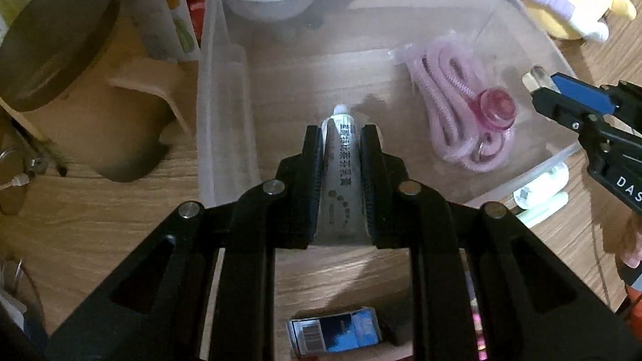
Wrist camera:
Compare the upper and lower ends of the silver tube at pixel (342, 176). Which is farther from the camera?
upper
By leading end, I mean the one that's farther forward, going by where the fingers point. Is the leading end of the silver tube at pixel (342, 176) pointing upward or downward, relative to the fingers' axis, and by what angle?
up by 24 degrees
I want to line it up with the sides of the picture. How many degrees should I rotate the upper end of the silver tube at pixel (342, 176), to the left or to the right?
turn it right by 2 degrees
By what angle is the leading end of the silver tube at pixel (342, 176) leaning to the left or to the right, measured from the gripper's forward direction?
left by 2 degrees
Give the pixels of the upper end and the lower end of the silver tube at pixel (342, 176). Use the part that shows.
(339, 105) and (345, 246)
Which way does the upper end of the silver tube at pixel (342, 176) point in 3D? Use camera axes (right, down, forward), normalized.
x=0.01, y=-0.89, z=0.46
